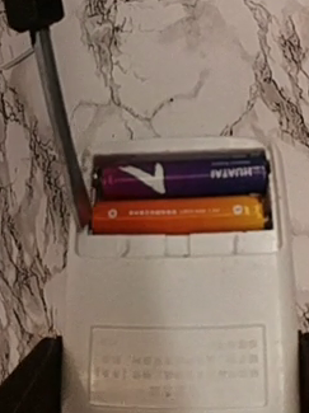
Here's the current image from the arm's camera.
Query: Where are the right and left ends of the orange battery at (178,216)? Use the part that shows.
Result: (264,213) and (92,217)
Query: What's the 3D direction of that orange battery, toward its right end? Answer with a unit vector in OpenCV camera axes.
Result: [0.99, -0.02, -0.16]
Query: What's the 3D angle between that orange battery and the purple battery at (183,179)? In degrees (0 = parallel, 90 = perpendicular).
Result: 2°
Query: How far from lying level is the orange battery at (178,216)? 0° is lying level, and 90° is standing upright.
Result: 13°
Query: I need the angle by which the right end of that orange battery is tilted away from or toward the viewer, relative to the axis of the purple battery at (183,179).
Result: 1° toward
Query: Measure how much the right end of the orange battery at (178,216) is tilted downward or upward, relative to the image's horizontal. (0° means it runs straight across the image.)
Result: 1° up
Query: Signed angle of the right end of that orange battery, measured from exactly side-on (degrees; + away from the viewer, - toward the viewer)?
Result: -6
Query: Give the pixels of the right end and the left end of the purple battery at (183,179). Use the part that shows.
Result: (268,173) and (99,183)
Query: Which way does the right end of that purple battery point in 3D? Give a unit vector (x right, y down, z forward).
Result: [0.99, -0.05, -0.14]
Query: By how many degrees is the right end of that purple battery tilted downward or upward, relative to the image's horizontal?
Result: 3° up
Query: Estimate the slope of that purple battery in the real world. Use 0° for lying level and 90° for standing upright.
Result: 14°
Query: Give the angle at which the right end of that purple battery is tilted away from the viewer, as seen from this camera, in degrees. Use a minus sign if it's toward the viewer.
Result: -4
